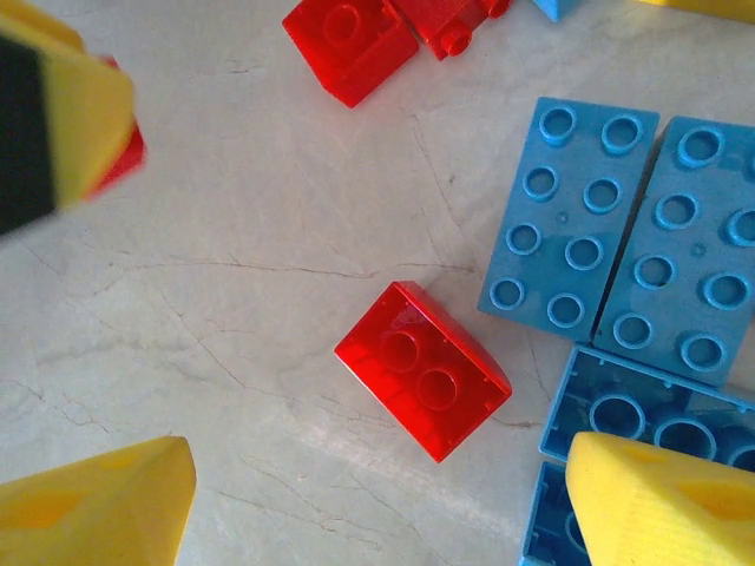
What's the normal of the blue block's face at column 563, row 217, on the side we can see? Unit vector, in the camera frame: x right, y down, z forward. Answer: [-0.38, 0.01, -0.93]
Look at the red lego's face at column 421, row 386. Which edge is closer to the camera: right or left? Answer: right
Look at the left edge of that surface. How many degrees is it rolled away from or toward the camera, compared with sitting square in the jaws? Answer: away by 16°
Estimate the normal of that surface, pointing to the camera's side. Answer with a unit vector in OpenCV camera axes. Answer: [-0.28, -0.08, -0.96]
